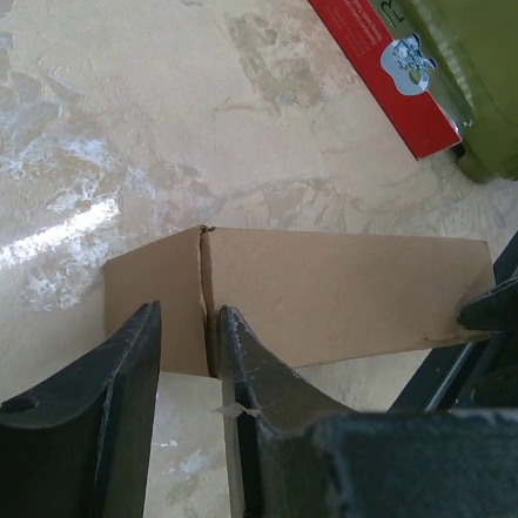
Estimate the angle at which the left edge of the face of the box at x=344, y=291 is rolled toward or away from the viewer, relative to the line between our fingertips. toward the viewer by 30°
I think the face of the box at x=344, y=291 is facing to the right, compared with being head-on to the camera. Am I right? yes
